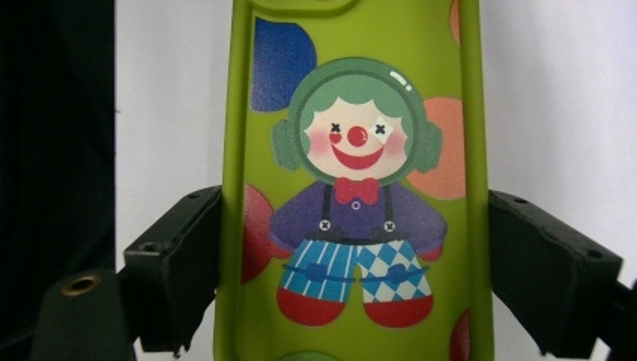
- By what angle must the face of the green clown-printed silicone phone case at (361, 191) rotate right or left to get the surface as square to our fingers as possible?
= turn it 1 deg right
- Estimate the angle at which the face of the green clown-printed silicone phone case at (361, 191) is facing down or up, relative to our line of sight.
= 7 deg up
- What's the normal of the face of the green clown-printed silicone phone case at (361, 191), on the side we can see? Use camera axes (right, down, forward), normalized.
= [0.00, -0.15, -0.99]
